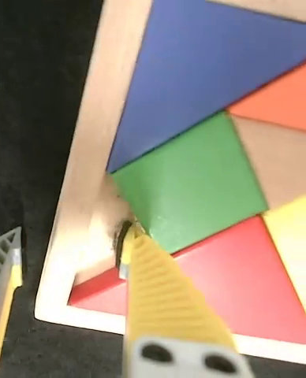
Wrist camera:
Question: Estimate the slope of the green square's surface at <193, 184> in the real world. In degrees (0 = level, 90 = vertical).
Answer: 2 degrees

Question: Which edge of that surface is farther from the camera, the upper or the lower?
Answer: Lower

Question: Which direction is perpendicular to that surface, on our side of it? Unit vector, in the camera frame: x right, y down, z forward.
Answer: x=0.22, y=0.42, z=-0.88

